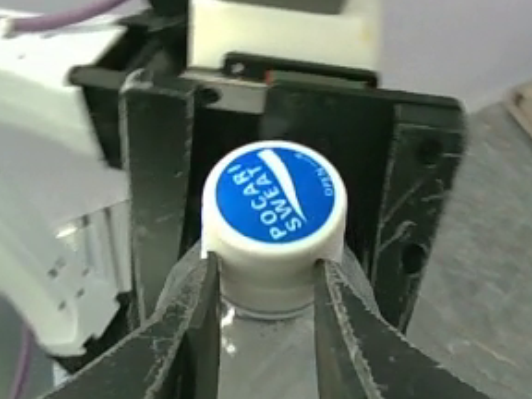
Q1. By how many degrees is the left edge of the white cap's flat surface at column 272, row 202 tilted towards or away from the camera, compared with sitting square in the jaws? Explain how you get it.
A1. Normal (right, down, forward): (0.00, -0.46, -0.89)
Line between the fingertips: (1.00, -0.01, -0.01)
Result: Towards by 1 degree

